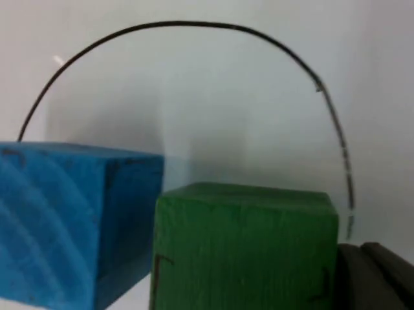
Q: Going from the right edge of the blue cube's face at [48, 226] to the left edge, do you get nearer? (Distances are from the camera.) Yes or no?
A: No
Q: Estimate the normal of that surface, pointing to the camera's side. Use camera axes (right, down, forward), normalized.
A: (-0.27, -0.03, -0.96)
